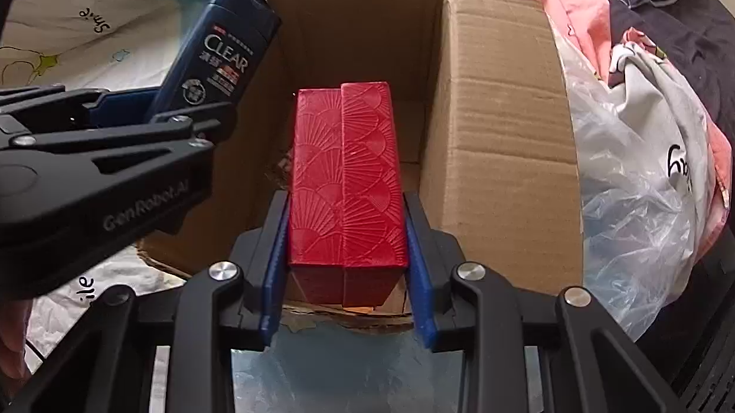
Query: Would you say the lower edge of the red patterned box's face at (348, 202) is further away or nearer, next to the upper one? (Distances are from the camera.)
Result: nearer
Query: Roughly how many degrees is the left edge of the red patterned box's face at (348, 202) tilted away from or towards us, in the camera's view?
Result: away from us by 3 deg
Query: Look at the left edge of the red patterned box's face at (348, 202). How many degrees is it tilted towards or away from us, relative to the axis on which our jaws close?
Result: away from us by 3 deg
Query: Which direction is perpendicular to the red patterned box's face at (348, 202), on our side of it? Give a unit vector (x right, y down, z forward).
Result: [0.00, -0.43, -0.90]
